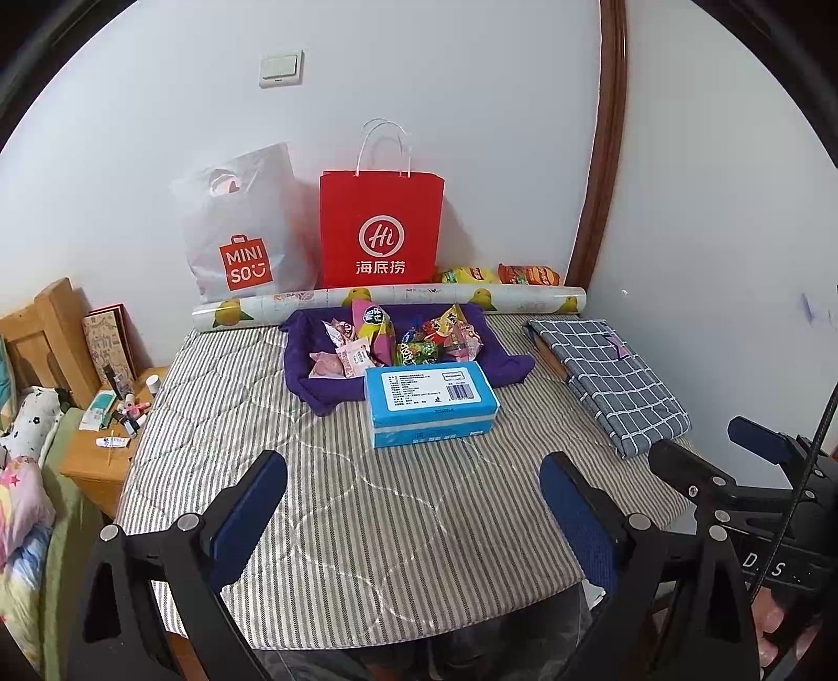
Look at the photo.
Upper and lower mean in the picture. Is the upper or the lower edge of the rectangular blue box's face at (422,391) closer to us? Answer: Lower
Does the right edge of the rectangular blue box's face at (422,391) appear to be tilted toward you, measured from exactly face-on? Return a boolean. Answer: False
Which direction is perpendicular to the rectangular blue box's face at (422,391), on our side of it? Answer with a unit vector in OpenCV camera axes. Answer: (0.10, -0.80, -0.59)
